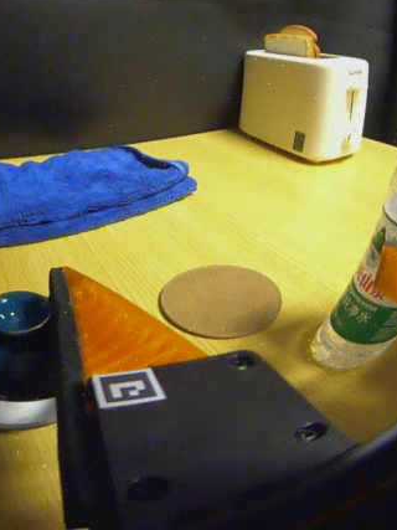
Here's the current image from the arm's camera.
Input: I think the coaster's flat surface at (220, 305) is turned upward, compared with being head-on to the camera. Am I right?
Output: yes
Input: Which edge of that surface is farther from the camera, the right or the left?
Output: the right edge
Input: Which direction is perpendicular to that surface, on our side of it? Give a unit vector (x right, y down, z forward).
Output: [0.14, -0.78, -0.61]
